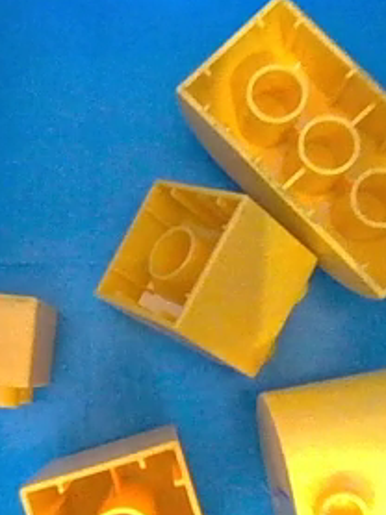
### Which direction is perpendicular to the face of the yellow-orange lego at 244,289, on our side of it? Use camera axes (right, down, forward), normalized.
(0.52, 0.21, -0.83)

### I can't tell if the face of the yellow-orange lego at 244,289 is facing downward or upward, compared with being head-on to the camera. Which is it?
down

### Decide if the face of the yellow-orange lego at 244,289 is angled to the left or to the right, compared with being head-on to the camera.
right

